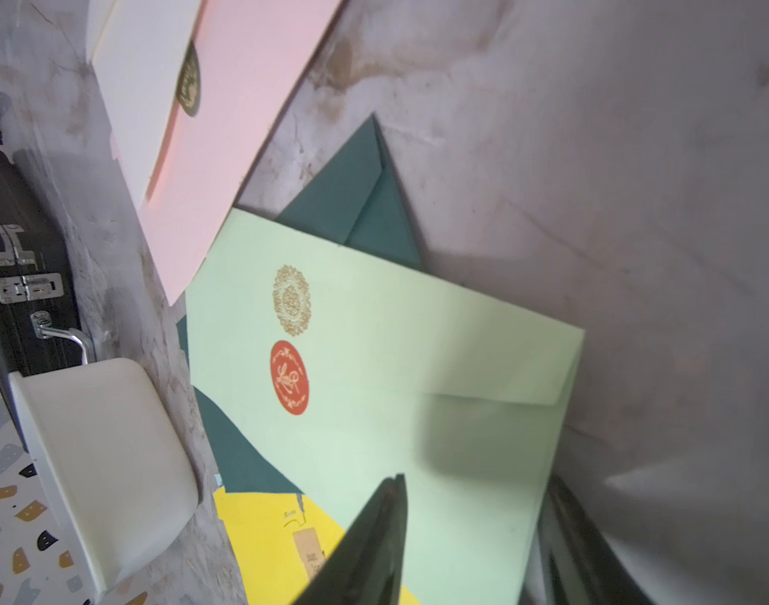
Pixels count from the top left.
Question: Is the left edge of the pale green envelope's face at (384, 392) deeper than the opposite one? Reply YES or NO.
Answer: YES

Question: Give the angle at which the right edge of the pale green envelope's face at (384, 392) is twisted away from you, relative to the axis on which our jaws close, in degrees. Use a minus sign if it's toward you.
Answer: -31

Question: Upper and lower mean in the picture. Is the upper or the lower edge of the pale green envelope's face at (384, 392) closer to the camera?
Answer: Upper

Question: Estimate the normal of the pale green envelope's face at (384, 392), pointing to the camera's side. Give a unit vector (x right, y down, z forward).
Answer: [-0.71, 0.16, -0.68]

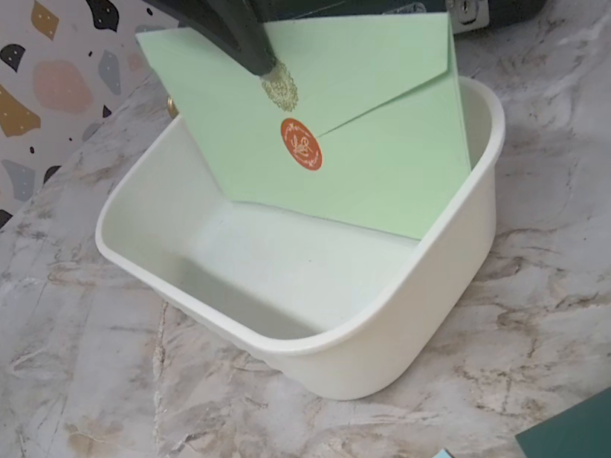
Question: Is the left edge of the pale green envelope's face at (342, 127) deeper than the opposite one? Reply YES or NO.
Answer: YES

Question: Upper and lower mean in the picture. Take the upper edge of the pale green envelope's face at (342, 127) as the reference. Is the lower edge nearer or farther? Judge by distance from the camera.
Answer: Farther

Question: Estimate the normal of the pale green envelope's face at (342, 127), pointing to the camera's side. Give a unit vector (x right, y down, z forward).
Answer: [-0.62, 0.57, -0.53]

